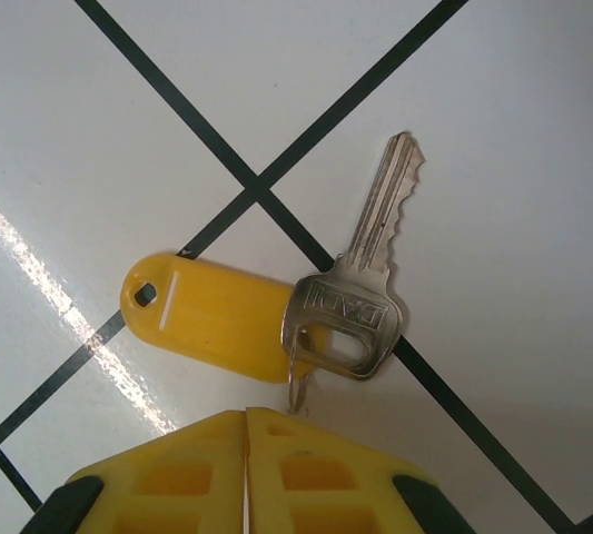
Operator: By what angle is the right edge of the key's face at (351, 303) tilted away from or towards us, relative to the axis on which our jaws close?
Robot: Towards by 7°
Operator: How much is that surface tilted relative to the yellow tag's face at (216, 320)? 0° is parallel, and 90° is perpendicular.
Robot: 6°
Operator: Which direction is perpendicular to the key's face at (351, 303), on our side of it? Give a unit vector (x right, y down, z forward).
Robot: [0.01, -0.01, -1.00]
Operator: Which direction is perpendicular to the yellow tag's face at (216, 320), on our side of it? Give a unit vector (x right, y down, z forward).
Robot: [-0.09, 0.05, -1.00]
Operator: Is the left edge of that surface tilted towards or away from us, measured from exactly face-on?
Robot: Away
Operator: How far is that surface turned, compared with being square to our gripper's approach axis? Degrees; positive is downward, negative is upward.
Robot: -23
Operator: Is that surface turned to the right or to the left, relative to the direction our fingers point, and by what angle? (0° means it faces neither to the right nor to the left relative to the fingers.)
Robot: Left by 13°
